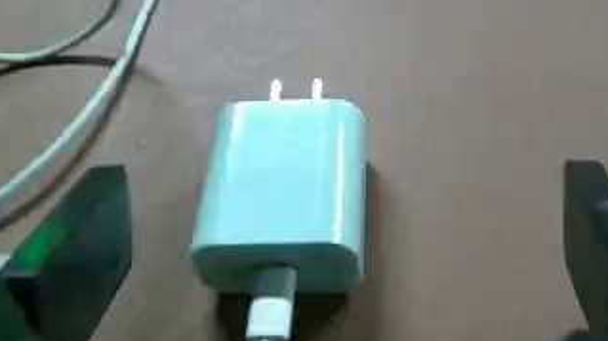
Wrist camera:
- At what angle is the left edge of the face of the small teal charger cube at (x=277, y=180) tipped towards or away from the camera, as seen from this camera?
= Away from the camera by 12°
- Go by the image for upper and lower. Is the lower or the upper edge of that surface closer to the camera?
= The lower edge
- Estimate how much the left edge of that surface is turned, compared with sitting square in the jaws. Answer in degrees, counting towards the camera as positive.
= -3
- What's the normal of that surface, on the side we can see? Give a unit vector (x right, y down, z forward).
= x=-0.15, y=-0.51, z=-0.85
